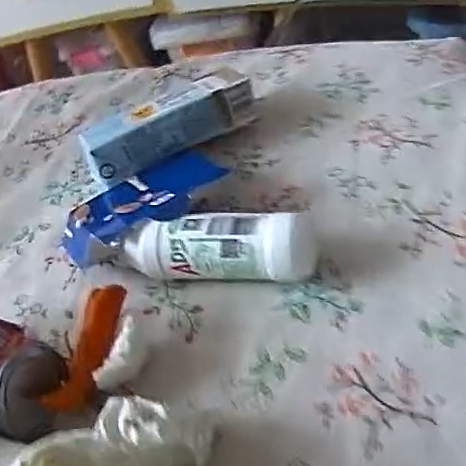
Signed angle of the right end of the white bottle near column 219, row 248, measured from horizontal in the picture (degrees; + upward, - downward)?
2

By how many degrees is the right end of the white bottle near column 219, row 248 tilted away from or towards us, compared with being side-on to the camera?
towards us by 20 degrees

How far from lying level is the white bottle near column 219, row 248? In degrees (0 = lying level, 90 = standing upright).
2 degrees

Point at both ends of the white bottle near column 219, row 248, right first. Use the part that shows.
column 316, row 246 and column 123, row 253

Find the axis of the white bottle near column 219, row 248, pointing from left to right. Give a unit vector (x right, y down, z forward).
(0.95, -0.03, -0.31)

